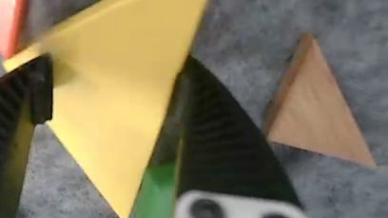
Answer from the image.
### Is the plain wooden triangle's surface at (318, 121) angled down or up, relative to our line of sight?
down

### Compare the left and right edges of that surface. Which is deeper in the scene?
right

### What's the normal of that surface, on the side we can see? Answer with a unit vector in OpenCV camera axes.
[0.24, 0.60, -0.76]

